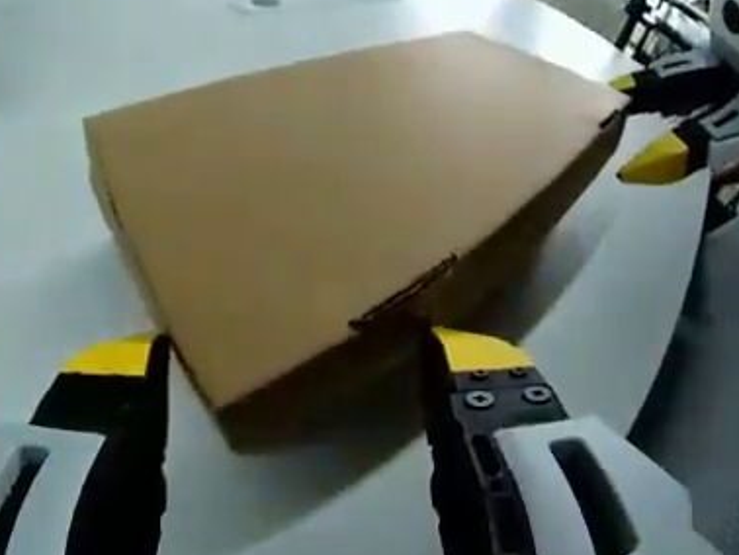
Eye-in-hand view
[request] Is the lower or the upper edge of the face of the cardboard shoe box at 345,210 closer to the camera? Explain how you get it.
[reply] Normal (right, down, forward): x=0.16, y=-0.59, z=-0.79
Result: lower
